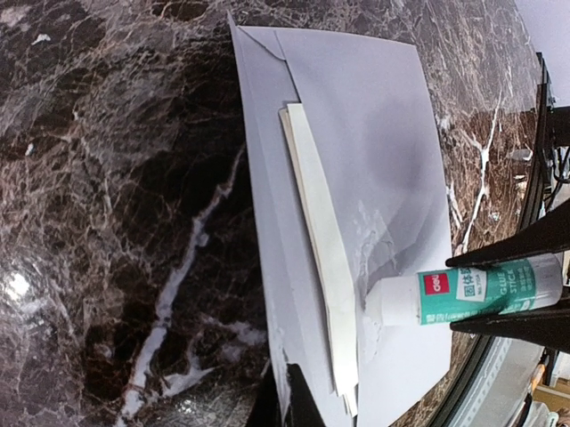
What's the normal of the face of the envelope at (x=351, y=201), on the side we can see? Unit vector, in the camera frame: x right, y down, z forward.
(0.51, 0.03, -0.86)
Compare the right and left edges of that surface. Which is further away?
right
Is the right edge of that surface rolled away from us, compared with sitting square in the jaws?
yep
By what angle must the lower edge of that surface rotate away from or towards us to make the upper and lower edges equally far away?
0°
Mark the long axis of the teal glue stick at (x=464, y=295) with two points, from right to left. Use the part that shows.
(x=563, y=278) and (x=366, y=304)
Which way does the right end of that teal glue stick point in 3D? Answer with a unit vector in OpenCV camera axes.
(0.93, -0.12, -0.35)
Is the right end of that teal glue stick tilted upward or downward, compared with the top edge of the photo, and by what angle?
7° up
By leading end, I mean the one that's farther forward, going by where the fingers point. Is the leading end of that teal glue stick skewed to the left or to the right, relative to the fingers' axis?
left
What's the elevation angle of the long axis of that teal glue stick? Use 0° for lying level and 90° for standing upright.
50°
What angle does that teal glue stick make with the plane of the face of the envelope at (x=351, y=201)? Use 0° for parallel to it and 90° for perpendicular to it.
50°
